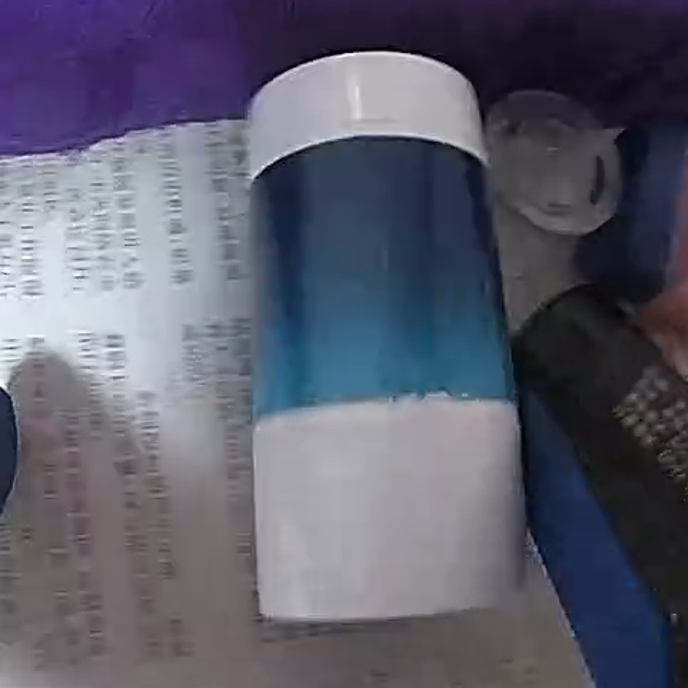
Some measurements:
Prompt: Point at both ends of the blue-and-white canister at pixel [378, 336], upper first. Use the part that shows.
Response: [346, 54] and [402, 616]

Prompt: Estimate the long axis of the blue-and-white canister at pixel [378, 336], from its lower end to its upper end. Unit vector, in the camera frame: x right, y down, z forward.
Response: x=-0.09, y=-0.98, z=0.19

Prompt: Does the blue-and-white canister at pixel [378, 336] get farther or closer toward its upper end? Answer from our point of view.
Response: Farther.

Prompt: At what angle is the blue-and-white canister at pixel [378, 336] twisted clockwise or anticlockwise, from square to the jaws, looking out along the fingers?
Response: 4 deg anticlockwise.

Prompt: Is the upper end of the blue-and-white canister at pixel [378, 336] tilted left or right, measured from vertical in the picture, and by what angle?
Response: 6 deg left.

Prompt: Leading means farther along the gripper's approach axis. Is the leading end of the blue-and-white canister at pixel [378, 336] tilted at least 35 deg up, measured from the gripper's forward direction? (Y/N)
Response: Y

